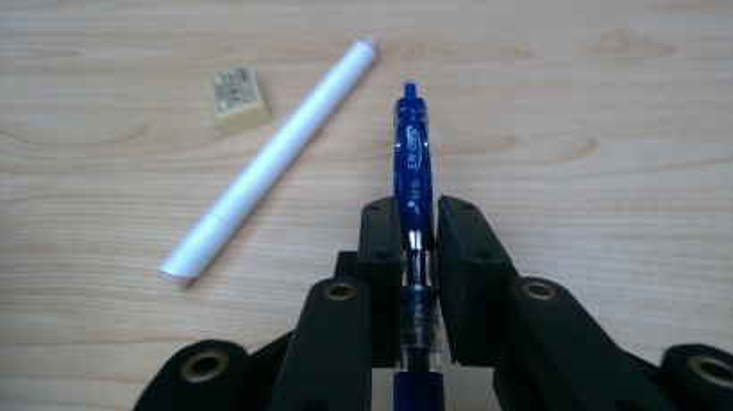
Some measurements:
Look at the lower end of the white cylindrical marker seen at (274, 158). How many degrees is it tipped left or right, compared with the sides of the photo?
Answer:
Left by 40 degrees
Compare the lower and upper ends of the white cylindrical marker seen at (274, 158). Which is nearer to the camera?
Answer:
Lower
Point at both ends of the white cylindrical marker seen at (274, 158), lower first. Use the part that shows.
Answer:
(172, 282) and (374, 39)
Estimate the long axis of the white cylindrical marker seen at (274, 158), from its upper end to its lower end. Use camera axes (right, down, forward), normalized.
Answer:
x=-0.49, y=0.76, z=-0.42
